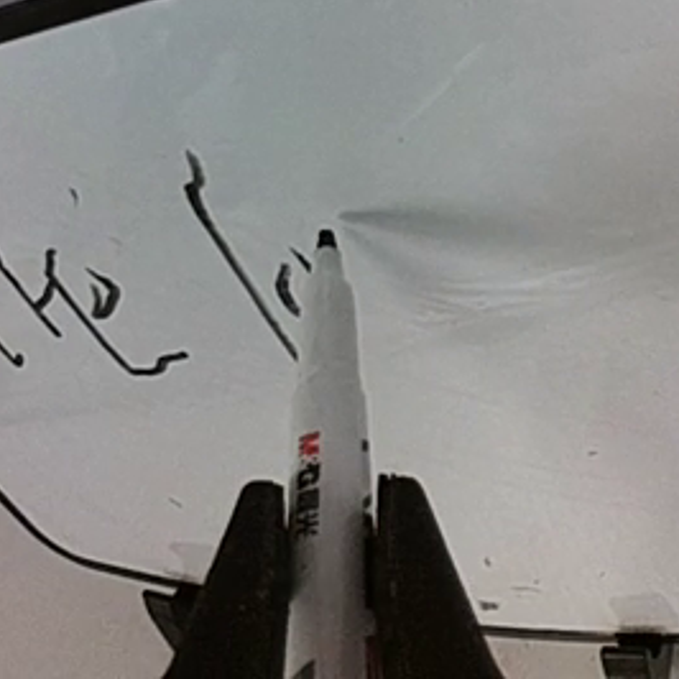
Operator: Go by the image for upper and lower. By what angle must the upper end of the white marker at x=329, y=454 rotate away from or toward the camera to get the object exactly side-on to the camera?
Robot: Turn it toward the camera by 51 degrees.
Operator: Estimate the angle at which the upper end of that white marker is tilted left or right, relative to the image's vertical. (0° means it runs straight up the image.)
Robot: 0 degrees.
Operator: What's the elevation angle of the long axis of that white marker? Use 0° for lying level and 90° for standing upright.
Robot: 27 degrees.
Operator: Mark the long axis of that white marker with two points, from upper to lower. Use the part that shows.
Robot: x=328, y=231 and x=330, y=678
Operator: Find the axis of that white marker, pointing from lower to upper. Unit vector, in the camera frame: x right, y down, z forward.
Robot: x=-0.01, y=-0.58, z=0.82
